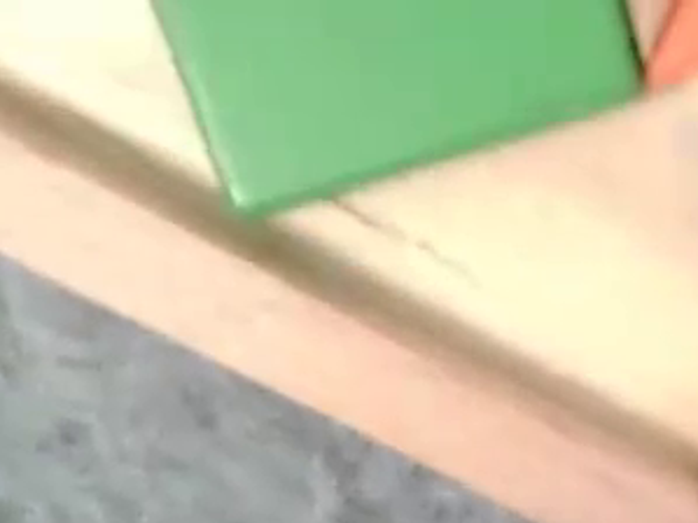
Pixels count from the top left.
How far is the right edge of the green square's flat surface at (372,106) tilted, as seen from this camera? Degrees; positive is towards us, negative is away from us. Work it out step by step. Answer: Normal (right, down, forward): (-0.20, 0.18, -0.96)
Result: 10
